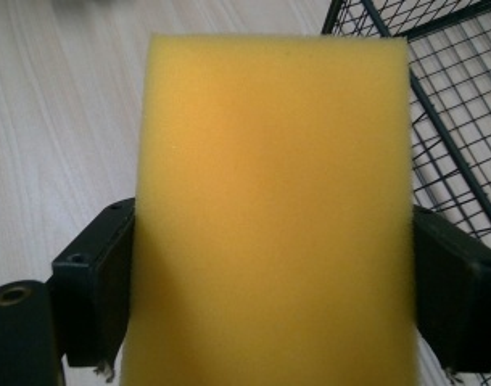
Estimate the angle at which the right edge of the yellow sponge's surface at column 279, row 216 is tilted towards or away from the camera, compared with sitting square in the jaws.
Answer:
towards by 1°
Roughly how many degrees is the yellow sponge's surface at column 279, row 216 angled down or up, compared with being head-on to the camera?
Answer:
up by 2°
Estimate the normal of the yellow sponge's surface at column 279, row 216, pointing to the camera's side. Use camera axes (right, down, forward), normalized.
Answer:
x=0.03, y=-0.10, z=-0.99
